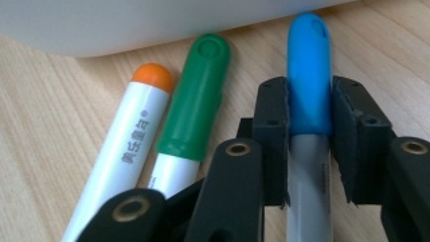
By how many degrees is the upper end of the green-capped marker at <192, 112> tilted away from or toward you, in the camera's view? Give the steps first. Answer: Ends: upper <214, 34>; lower <168, 197>
Axis, lower to upper (right, down, forward): [0.23, -0.96, 0.14]
Result: away from me by 9°
